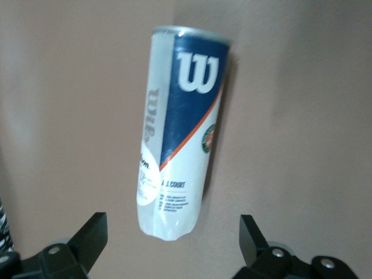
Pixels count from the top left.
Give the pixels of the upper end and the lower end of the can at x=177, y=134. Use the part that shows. x=193, y=28 and x=161, y=239
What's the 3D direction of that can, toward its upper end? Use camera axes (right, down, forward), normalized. x=0.16, y=-0.95, z=-0.28
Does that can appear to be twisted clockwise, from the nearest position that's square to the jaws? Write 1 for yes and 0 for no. 1
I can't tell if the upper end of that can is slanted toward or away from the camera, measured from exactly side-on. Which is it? Toward.
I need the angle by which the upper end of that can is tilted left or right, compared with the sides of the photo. Right by 9 degrees.
